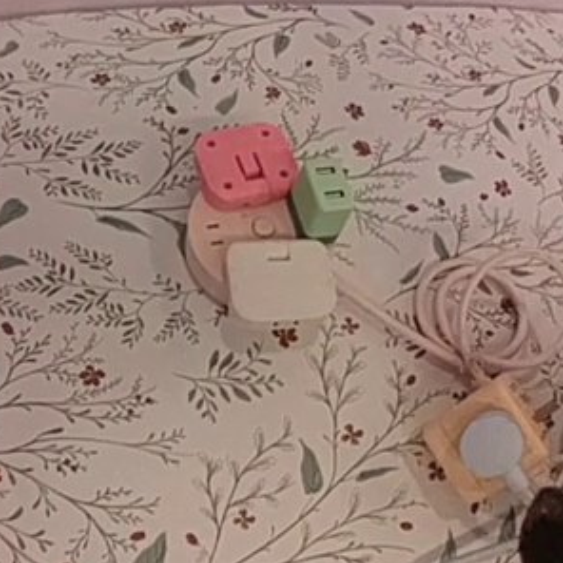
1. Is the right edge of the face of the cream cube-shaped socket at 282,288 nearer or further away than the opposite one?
further away
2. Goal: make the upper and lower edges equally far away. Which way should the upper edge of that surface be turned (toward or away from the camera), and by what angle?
turn it toward the camera by 25°
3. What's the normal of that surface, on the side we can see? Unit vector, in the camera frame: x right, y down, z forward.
x=0.19, y=-0.42, z=-0.89
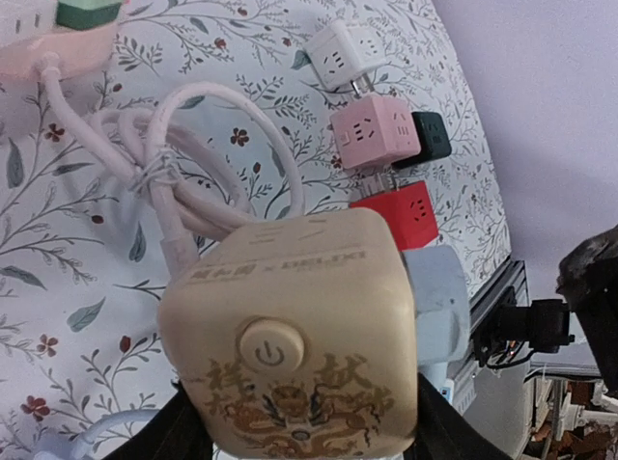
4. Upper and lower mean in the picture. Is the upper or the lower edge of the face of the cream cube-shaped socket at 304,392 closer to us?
upper
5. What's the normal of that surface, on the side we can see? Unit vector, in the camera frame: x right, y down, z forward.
x=-0.06, y=0.23, z=-0.97
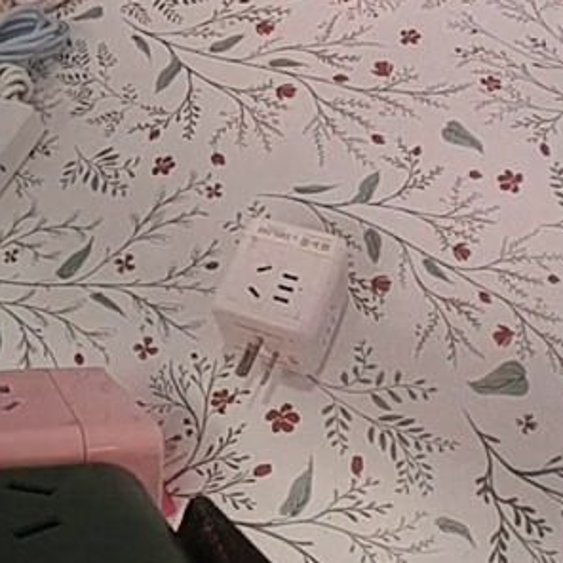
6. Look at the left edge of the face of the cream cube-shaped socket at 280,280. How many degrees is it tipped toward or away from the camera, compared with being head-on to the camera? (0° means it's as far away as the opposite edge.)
away by 7°
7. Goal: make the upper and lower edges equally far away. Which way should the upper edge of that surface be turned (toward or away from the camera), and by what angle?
turn it toward the camera by 27°
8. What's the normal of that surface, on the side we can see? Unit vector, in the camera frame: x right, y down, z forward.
x=-0.11, y=-0.45, z=-0.88
